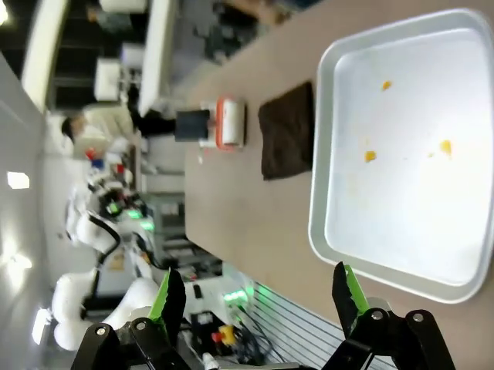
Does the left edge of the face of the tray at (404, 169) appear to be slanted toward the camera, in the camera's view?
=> no
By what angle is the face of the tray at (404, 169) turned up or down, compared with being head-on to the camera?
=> up by 4°
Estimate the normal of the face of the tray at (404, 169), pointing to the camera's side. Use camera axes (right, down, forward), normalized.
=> x=-0.86, y=-0.01, z=-0.51
